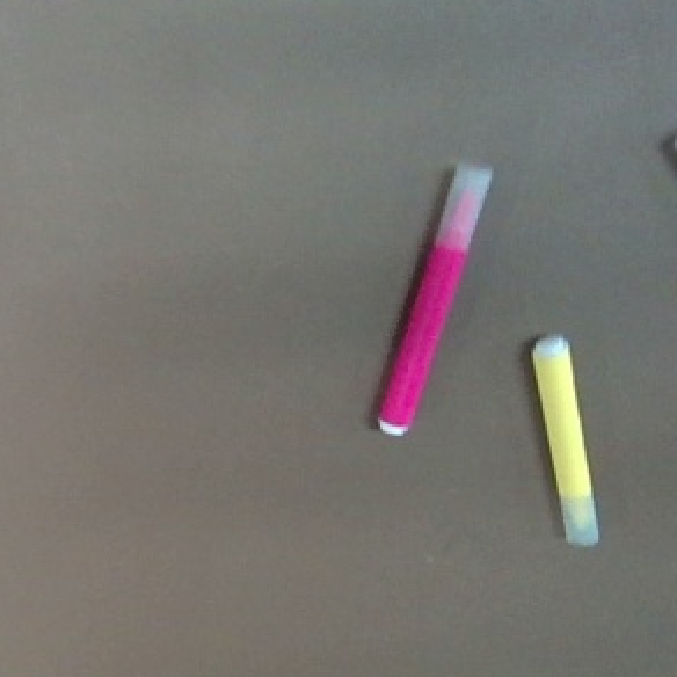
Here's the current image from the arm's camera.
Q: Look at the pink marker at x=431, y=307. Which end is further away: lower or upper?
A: the lower end
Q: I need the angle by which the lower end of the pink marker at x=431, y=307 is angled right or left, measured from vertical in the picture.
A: 18 degrees left
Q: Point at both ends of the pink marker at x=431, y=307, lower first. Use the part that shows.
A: x=390, y=434 and x=477, y=167
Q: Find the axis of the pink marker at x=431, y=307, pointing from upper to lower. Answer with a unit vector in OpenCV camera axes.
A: (-0.21, 0.94, 0.25)
